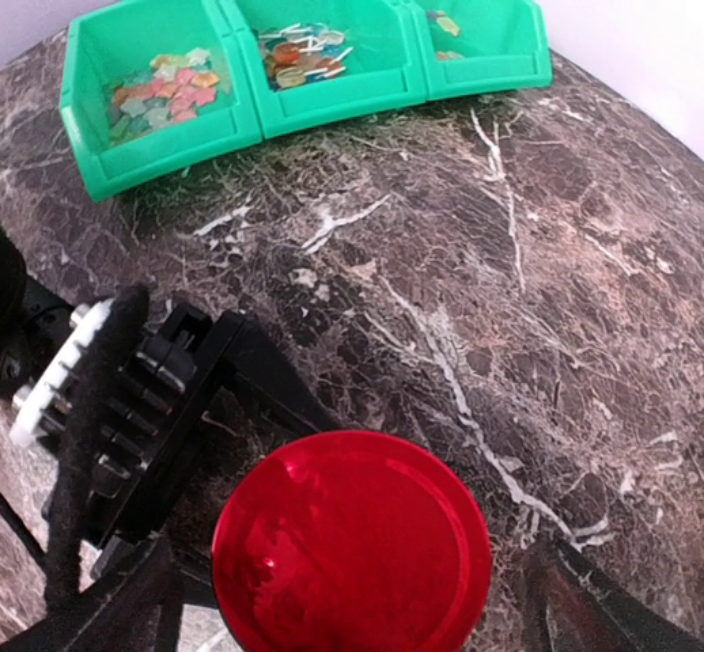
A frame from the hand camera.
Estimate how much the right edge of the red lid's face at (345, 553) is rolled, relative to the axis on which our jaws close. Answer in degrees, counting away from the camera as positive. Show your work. Normal (right, down, forward): [0.09, -0.38, -0.92]
Line between the fingertips: [1.00, -0.01, 0.00]
Result: 5
